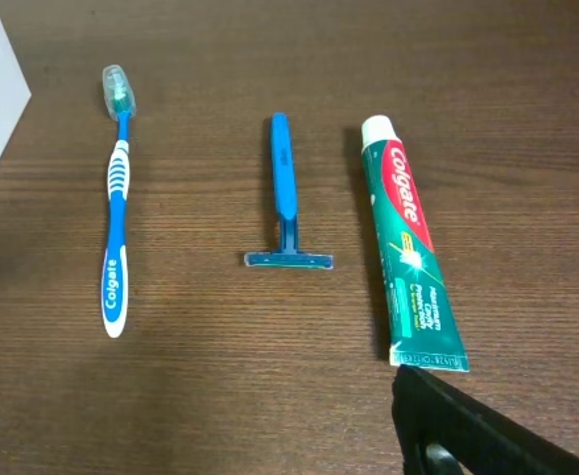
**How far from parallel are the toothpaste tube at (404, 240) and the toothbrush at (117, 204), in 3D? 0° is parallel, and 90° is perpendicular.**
8°

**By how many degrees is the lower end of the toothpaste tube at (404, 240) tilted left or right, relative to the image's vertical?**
Right by 13°

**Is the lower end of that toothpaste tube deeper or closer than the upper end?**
Closer

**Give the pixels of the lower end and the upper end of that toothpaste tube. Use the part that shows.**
(433, 373) and (375, 116)

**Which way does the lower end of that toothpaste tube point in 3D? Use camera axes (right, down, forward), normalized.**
(0.07, 0.88, -0.47)

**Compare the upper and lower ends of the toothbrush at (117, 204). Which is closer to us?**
Lower

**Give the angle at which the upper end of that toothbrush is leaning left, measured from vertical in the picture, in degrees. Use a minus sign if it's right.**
-3

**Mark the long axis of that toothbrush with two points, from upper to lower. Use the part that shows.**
(124, 65) and (111, 337)

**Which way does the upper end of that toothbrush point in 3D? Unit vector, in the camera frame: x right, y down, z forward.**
(-0.18, -0.83, 0.53)

